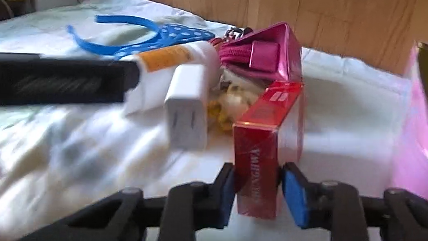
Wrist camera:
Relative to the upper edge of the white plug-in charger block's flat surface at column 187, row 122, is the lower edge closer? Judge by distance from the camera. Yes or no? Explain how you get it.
Normal (right, down, forward): (-0.04, 0.52, -0.86)
Result: No
